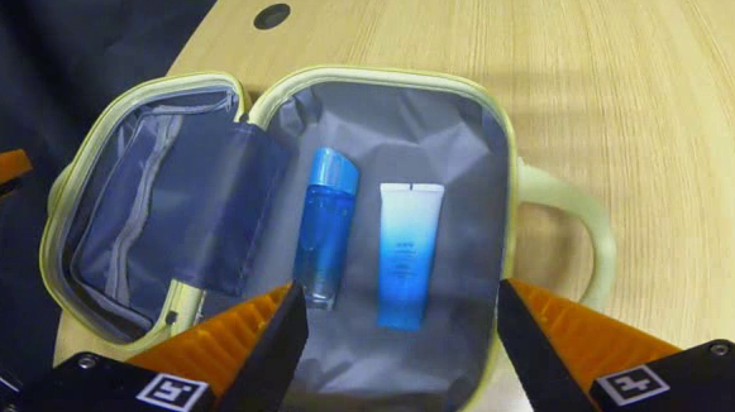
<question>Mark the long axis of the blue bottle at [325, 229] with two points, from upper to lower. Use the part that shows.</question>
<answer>[338, 150] and [313, 307]</answer>
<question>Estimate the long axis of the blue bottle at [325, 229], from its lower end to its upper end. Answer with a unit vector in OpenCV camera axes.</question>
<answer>(0.11, -0.96, 0.26)</answer>
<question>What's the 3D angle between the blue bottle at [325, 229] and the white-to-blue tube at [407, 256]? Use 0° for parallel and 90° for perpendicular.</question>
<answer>4 degrees</answer>
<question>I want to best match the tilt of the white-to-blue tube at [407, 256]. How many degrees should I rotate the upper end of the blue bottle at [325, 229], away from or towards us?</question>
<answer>turn it 4 degrees away from us</answer>
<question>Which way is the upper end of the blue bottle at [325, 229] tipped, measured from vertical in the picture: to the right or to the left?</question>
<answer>right</answer>
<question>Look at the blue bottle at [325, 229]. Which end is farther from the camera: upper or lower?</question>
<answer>upper</answer>
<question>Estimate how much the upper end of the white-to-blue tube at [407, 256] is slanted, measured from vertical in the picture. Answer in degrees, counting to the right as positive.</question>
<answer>7</answer>
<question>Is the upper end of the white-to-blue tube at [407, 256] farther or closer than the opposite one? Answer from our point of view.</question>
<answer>farther</answer>
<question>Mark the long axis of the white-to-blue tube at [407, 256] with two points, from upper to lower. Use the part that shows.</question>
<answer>[415, 182] and [397, 329]</answer>
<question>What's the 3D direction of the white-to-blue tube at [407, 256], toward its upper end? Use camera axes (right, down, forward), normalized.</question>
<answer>(0.14, -0.93, 0.33)</answer>
